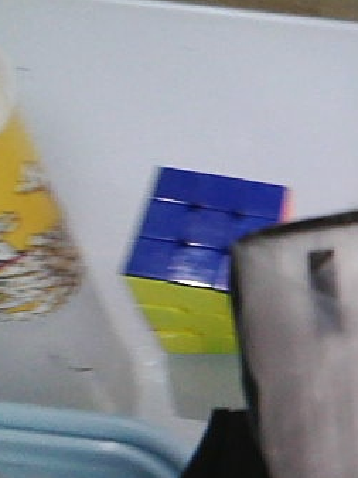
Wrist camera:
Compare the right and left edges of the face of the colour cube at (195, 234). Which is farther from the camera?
Left

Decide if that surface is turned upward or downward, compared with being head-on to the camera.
Up

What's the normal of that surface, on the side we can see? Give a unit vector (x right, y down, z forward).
x=-0.14, y=-0.60, z=-0.79

